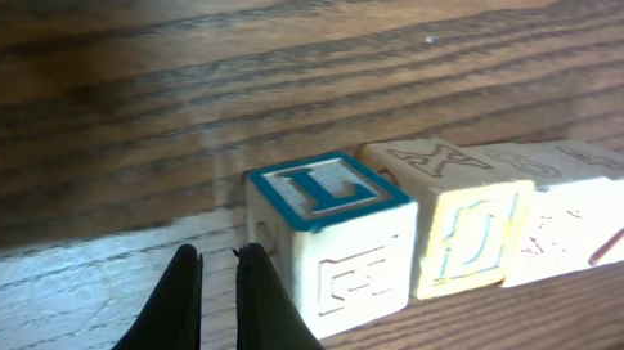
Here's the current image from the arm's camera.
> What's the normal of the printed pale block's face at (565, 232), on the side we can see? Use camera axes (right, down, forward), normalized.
x=0.52, y=0.40, z=-0.76
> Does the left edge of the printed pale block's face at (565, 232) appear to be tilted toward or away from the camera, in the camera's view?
toward
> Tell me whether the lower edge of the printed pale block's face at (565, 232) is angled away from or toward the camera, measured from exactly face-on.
away
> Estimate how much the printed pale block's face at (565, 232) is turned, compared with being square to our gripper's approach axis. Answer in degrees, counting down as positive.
-9
